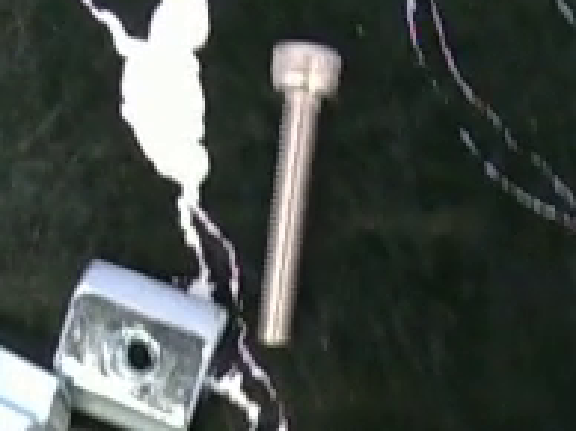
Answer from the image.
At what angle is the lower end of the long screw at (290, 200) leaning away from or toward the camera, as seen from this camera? 1° toward.
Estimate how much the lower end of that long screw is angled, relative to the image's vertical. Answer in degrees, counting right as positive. -7
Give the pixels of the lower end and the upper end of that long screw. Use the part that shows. (273, 344) and (308, 42)
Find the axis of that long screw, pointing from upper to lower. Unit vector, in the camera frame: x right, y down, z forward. x=-0.12, y=0.99, z=-0.01
